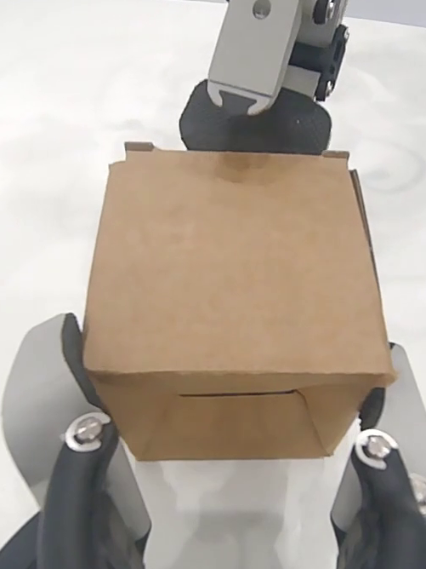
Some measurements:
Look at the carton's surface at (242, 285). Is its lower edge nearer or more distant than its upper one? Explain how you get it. Normal (right, down, forward): x=-0.02, y=-0.62, z=-0.79
Result: Nearer.
